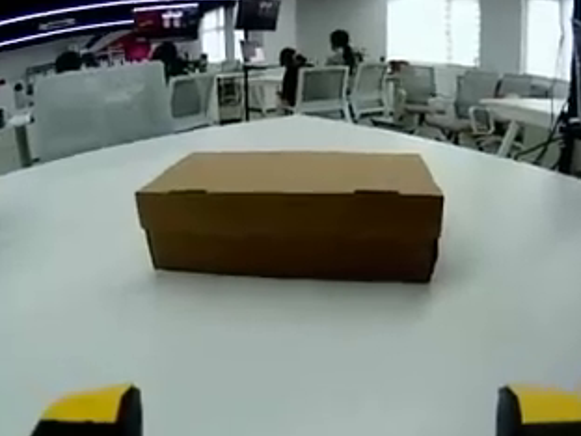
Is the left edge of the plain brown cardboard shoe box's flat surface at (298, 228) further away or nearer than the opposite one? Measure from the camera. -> Further away
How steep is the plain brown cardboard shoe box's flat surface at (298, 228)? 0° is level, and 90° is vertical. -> 88°
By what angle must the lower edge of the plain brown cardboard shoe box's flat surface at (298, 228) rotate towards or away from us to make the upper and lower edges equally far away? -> Turn it 27° towards us
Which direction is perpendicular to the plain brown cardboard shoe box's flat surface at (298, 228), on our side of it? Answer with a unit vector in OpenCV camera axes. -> [-0.15, 0.43, -0.89]
